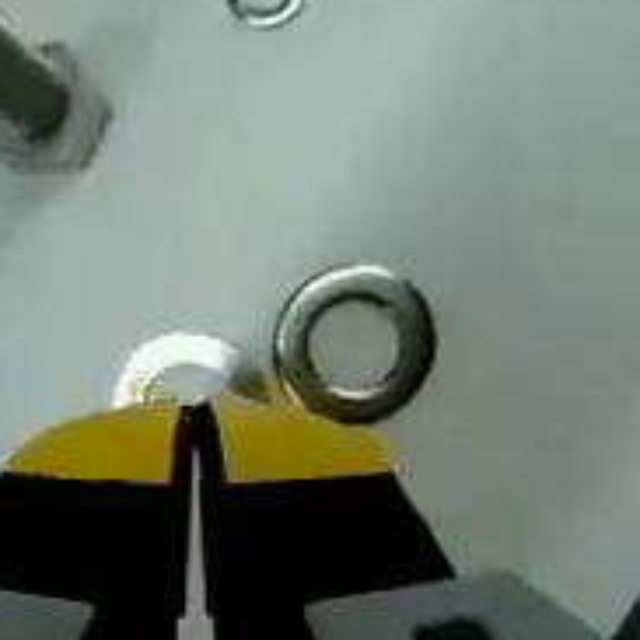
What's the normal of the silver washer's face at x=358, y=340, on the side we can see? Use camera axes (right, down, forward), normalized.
[0.02, 0.03, -1.00]
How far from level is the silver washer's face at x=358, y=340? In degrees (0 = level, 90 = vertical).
0°
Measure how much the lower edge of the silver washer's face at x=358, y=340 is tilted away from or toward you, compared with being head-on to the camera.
away by 4°
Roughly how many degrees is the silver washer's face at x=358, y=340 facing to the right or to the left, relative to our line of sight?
right by 4°
